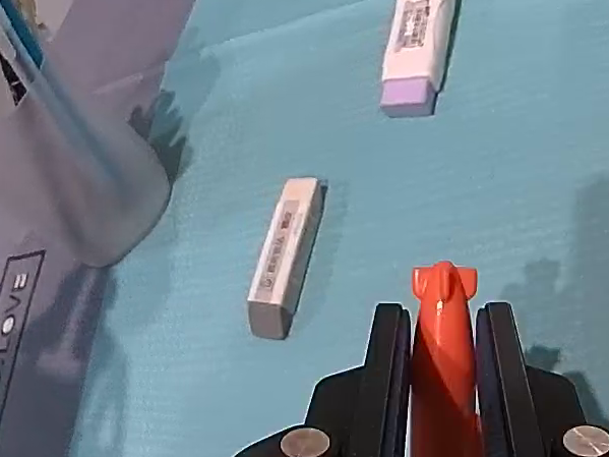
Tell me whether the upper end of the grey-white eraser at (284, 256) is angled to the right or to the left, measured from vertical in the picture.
Right

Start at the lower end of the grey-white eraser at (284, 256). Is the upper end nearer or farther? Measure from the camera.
Farther

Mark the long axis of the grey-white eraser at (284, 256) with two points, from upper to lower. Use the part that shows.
(307, 176) and (262, 337)

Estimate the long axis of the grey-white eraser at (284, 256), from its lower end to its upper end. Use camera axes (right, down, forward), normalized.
(0.25, -0.89, 0.39)

